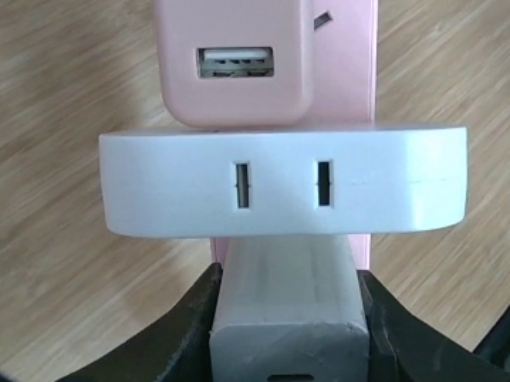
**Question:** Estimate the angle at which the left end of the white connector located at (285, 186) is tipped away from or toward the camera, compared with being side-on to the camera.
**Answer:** away from the camera by 1°

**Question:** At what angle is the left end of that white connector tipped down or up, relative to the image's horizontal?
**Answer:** 0°

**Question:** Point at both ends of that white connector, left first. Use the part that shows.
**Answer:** (101, 186) and (466, 185)

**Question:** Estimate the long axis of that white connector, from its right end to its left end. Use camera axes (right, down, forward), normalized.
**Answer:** (-1.00, 0.00, 0.07)

